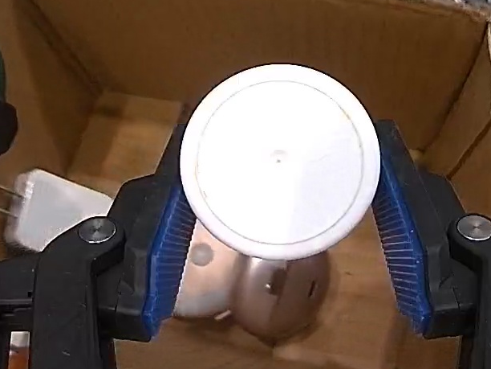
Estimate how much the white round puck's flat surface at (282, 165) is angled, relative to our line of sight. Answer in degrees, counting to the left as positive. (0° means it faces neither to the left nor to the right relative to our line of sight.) 6
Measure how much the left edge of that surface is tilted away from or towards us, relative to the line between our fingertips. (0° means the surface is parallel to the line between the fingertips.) Away by 6 deg
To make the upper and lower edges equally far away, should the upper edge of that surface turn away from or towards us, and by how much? Turn it towards us by 12 deg
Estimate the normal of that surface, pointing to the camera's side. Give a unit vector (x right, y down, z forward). [-0.16, -0.17, -0.97]
